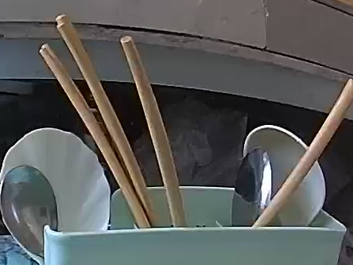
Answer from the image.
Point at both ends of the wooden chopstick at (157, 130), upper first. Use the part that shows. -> (125, 35) and (180, 227)
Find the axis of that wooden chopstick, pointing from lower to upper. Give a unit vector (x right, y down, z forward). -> x=-0.17, y=-0.81, z=-0.56
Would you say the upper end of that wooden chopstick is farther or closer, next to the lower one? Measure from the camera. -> Closer.
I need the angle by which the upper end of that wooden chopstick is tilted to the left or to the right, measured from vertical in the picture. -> 16 degrees left.
